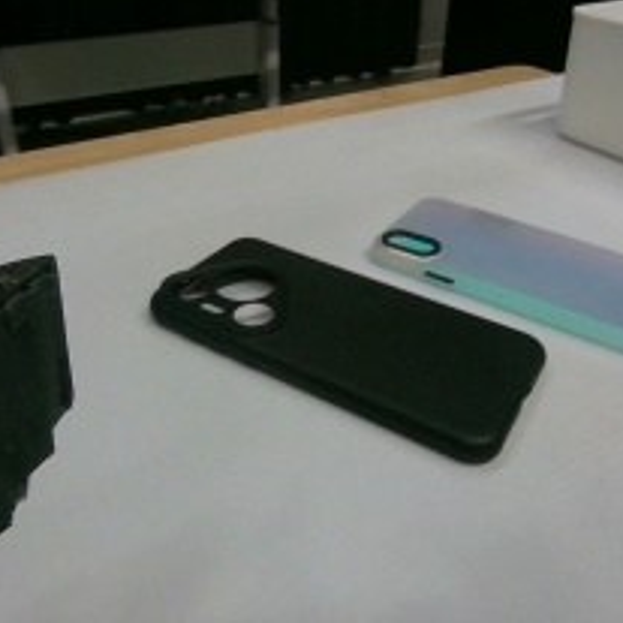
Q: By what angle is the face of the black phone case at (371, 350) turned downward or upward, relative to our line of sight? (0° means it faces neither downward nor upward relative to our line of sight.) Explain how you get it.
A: Normal (right, down, forward): x=0.03, y=-0.80, z=-0.59
Result: upward by 50 degrees
